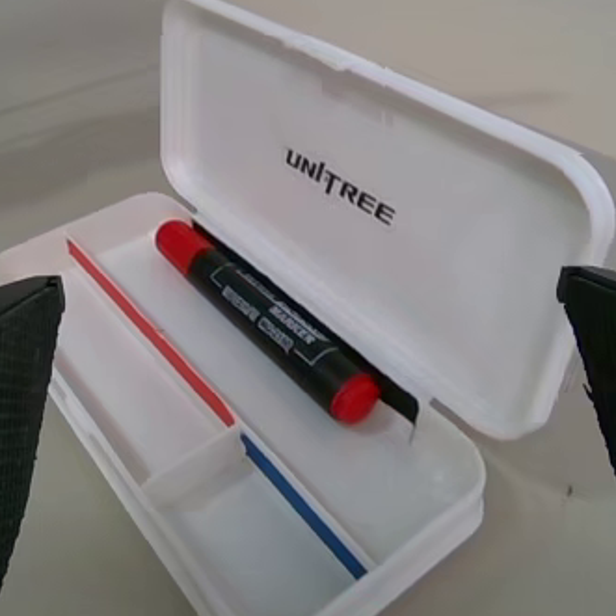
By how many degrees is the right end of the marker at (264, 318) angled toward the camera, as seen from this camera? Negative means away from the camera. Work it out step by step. Ends: right (370, 410); left (161, 227)
Axis, left to right (right, down, forward): x=0.62, y=0.50, z=-0.60
Result: 40
